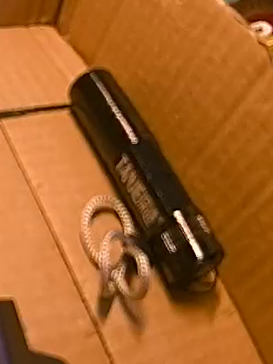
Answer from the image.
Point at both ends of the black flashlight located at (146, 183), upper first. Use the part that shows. (81, 74) and (203, 294)
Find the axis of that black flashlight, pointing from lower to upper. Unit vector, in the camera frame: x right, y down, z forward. x=-0.44, y=-0.78, z=0.45
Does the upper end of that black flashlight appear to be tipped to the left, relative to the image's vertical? yes
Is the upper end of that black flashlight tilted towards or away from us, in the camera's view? away
